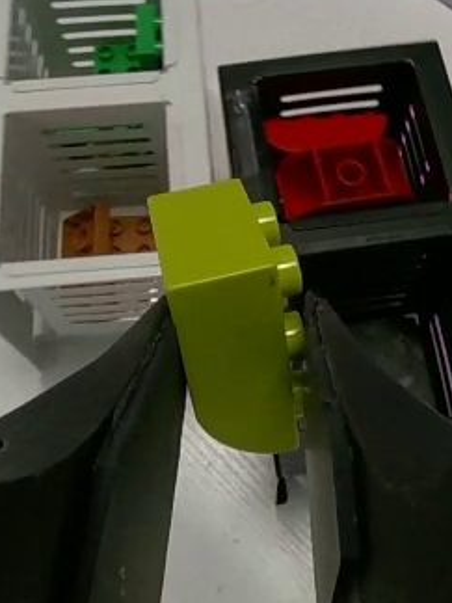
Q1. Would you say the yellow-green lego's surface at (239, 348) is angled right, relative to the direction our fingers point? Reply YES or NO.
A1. YES

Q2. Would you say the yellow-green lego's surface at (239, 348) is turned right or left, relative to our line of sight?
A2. Right.

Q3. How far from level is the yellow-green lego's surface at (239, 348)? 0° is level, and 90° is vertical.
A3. 59 degrees.

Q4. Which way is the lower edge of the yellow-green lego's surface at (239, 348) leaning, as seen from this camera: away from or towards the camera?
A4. Away from the camera.

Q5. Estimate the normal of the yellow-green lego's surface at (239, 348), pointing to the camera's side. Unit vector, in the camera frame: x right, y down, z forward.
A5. (0.15, 0.62, -0.77)

